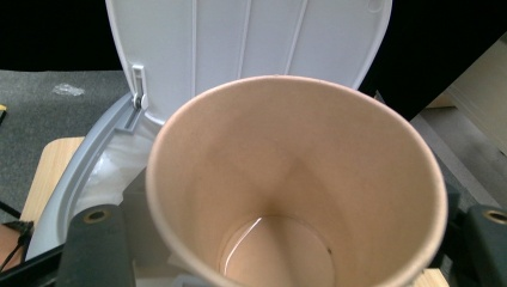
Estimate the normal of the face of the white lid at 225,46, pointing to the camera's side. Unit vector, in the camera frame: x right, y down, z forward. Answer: [-0.06, 0.63, -0.77]
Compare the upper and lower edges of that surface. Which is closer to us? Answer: Upper.
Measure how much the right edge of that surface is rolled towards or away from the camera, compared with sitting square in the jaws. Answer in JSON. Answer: {"direction": "towards", "degrees": 4}
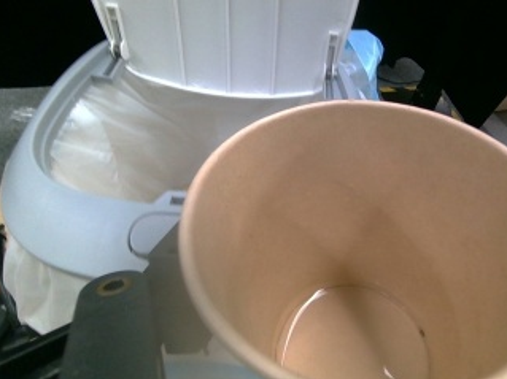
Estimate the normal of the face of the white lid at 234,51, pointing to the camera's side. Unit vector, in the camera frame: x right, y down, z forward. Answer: [-0.11, 0.66, -0.74]
